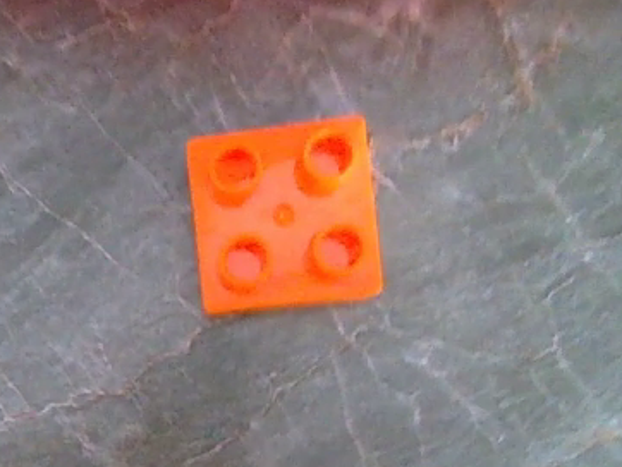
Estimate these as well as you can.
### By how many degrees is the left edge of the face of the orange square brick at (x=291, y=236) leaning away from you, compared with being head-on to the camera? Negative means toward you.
-6

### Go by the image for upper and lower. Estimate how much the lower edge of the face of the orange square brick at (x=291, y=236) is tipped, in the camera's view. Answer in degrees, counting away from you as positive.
-10

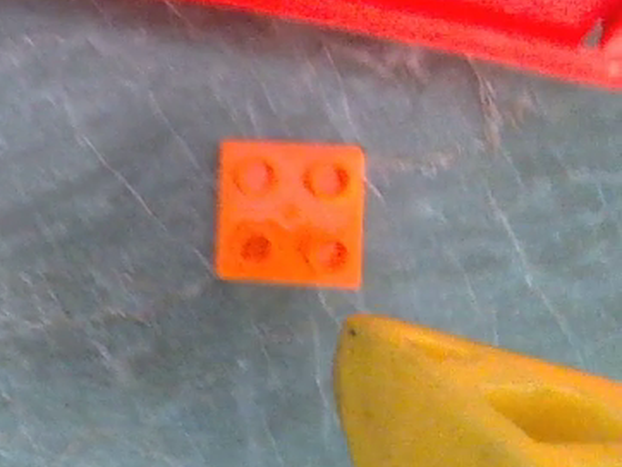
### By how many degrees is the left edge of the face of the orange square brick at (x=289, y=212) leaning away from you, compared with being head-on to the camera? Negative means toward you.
-7

